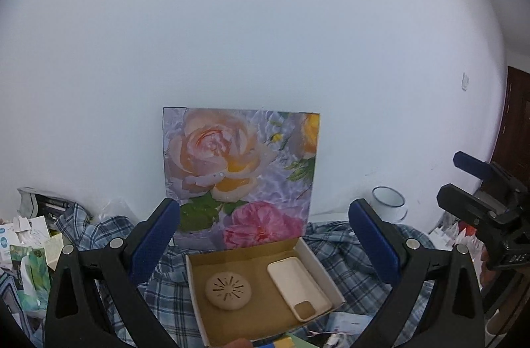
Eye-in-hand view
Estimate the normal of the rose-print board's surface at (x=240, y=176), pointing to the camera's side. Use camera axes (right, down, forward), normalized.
[0.23, 0.30, -0.93]
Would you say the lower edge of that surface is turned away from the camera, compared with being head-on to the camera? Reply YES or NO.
YES
